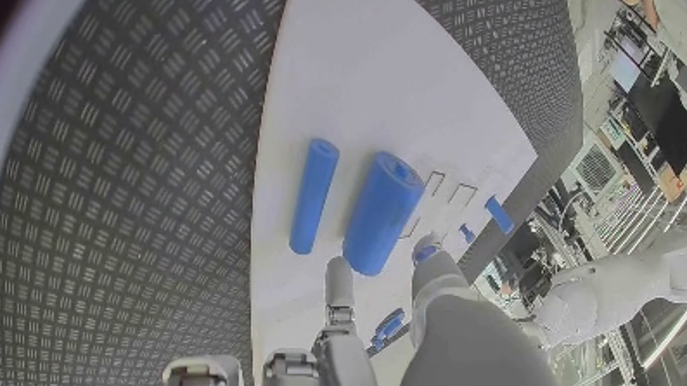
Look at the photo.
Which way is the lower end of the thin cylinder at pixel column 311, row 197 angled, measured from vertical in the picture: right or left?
left
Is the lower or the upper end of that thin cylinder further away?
the lower end
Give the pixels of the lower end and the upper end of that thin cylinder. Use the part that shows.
column 297, row 253 and column 327, row 141
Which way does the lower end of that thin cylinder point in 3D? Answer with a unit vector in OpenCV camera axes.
x=-0.36, y=0.83, z=0.44
